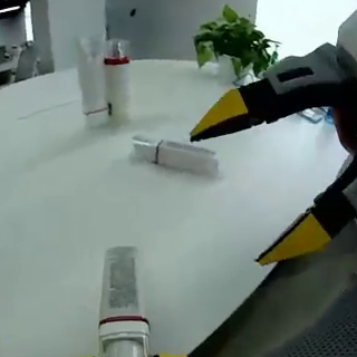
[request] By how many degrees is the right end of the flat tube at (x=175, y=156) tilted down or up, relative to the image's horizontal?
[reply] 11° down
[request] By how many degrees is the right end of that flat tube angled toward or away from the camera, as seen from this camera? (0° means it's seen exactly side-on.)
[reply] 7° toward
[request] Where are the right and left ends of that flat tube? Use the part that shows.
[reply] (x=219, y=166) and (x=131, y=149)
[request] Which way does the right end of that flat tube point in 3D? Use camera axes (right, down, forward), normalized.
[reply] (0.98, 0.20, -0.08)
